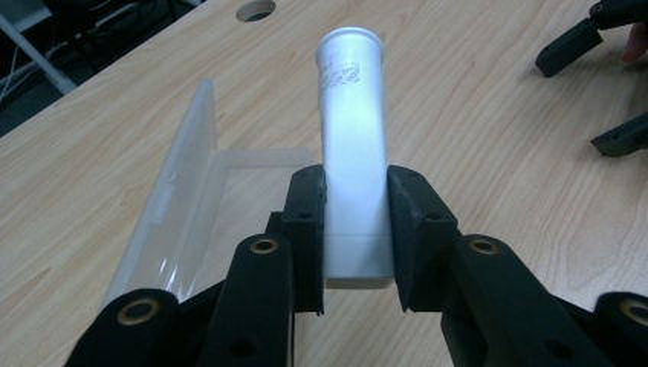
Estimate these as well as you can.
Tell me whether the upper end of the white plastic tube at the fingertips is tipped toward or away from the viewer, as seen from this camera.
Away from the viewer
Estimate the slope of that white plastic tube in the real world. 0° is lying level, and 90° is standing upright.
14 degrees
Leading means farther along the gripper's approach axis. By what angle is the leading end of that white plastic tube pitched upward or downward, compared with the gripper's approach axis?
53 degrees upward
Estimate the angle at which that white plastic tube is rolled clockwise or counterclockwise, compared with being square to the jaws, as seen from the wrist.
2 degrees counterclockwise
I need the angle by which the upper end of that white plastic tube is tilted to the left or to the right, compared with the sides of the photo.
4 degrees to the left
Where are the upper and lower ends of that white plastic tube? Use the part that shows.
(344,28) and (361,287)
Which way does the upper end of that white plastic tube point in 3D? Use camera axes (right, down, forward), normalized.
[-0.03, -0.94, 0.33]
